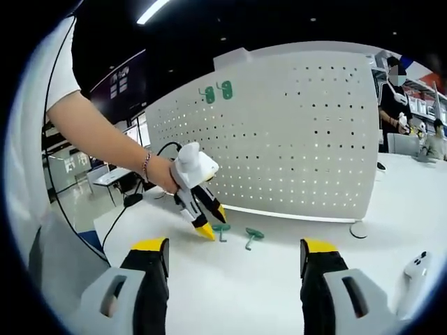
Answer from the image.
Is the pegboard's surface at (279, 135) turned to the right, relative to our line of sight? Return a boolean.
false
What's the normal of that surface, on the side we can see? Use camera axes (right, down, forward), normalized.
x=-0.54, y=0.32, z=-0.78
